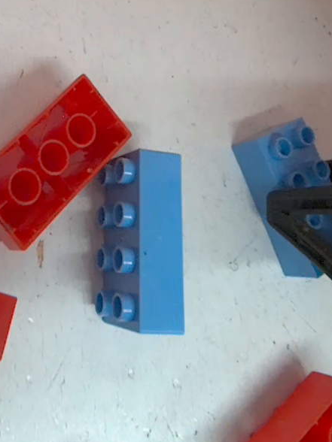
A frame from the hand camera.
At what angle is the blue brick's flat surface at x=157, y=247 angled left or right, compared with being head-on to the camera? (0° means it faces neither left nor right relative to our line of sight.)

31 deg right

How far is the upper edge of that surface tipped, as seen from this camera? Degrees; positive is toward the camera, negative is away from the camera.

-1

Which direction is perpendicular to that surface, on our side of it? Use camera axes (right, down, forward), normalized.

(0.53, -0.06, -0.85)

